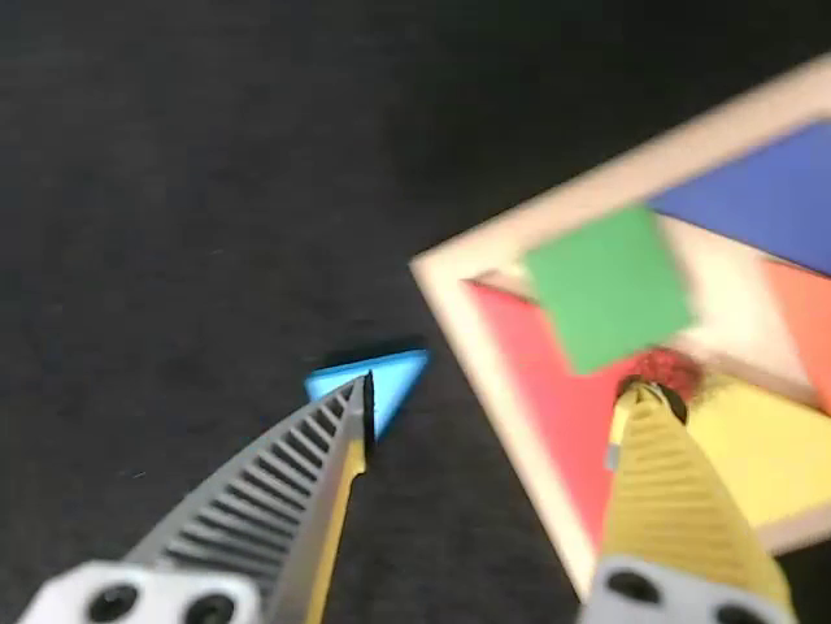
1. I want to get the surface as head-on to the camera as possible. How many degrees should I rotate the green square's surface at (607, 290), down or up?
turn it 7° up
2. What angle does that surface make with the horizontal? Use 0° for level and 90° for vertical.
3°
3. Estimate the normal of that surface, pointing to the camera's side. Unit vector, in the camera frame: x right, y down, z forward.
[-0.09, 0.16, -0.98]
